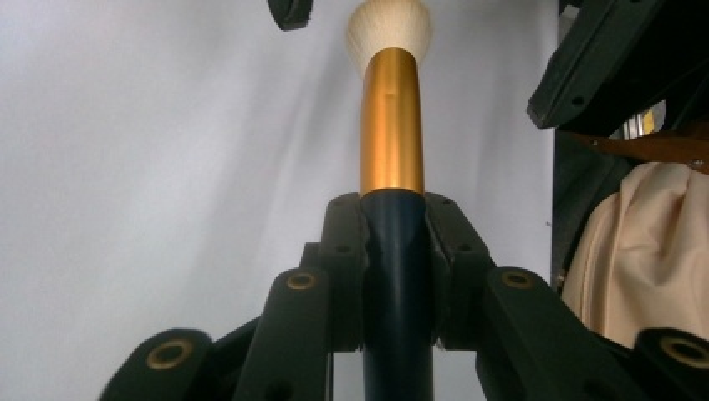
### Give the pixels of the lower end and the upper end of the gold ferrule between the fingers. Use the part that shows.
(x=392, y=196) and (x=391, y=49)

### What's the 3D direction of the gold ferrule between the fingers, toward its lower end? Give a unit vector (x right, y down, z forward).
x=-0.03, y=0.94, z=-0.34

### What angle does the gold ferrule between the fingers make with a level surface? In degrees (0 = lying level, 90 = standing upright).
3°

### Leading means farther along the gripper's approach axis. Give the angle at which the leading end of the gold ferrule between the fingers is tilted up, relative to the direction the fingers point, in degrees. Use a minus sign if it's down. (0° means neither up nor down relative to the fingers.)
53

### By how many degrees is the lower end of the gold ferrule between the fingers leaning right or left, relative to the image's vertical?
0°

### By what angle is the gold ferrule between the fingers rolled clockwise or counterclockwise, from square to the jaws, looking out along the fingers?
clockwise by 2°

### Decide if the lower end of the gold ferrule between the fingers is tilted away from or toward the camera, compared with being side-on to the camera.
toward

